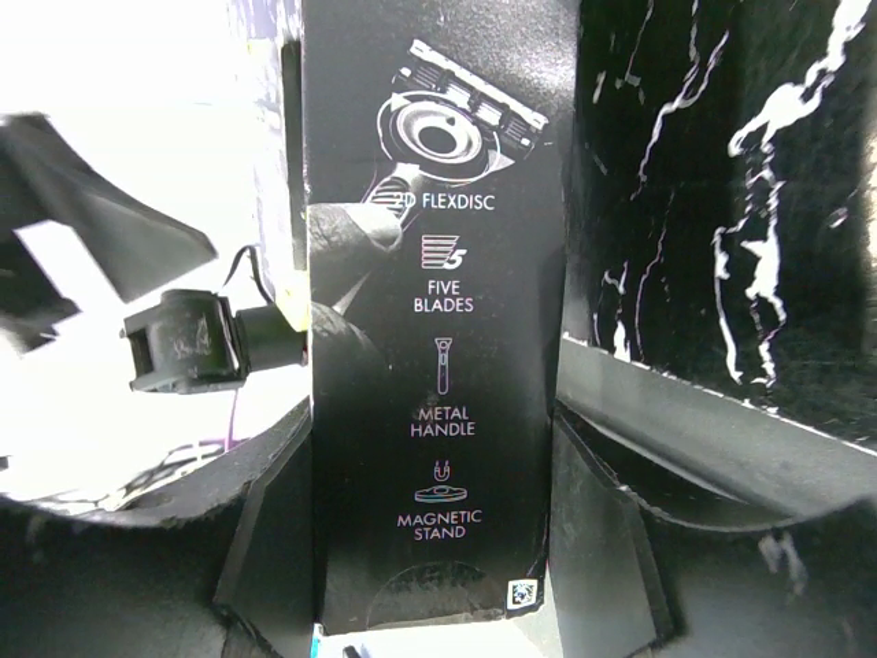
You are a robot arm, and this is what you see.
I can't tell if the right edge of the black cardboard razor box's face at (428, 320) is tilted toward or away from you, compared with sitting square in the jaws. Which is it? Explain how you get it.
Normal (right, down, forward): (0.17, 0.11, -0.98)
Line between the fingertips: (1.00, -0.01, -0.01)
Result: Away from me.

